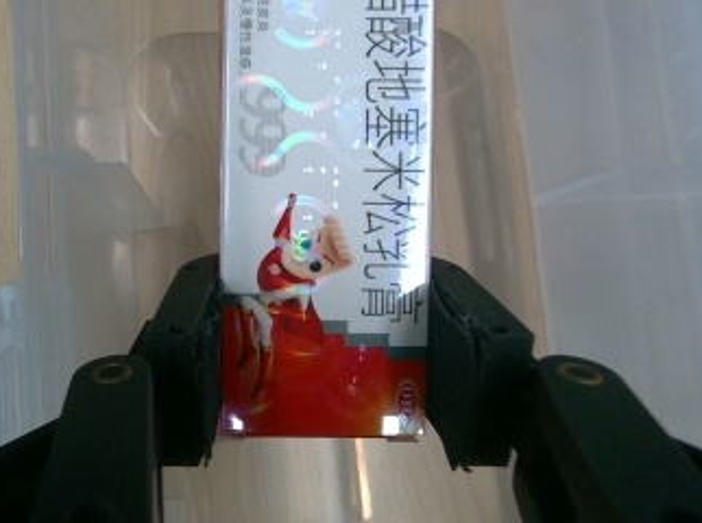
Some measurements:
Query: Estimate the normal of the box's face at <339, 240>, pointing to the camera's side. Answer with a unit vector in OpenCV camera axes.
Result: (0.16, 0.02, -0.99)
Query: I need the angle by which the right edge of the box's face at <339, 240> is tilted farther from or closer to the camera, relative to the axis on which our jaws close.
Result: 0°
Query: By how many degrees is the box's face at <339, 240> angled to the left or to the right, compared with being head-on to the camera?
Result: right by 8°
